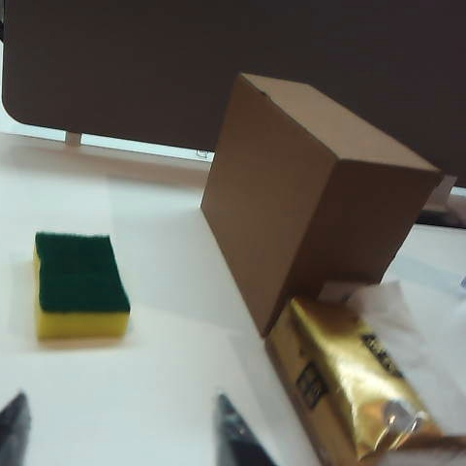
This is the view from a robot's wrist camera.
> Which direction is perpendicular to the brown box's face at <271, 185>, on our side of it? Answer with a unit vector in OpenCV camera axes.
(-0.91, -0.07, -0.40)
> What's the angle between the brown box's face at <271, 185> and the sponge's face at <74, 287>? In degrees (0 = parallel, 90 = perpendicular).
87 degrees
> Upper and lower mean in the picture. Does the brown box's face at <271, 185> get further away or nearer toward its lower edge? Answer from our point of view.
Nearer
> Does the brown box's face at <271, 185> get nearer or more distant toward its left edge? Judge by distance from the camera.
More distant
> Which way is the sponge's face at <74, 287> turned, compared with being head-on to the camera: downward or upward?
Upward
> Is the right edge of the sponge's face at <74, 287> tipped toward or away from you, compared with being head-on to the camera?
Away from me
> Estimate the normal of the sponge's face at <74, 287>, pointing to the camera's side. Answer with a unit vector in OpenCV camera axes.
(0.32, -0.82, -0.47)
